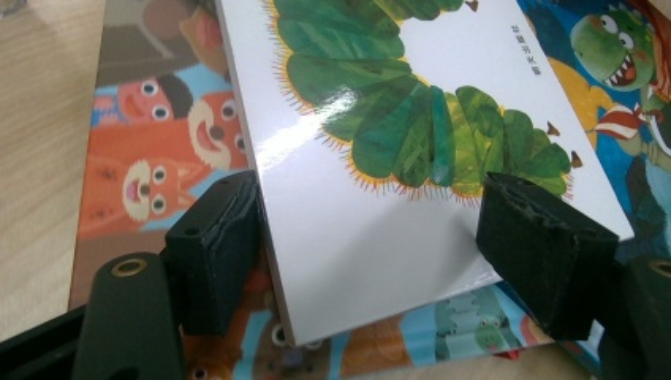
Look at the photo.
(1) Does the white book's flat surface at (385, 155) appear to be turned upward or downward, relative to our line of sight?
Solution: up
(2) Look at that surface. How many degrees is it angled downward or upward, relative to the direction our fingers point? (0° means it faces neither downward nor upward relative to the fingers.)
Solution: up by 35°
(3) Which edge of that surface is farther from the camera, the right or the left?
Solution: right
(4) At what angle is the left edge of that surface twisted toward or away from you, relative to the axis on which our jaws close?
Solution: toward by 12°
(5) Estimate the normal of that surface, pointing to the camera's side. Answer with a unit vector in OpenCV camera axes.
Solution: (0.21, -0.29, -0.93)
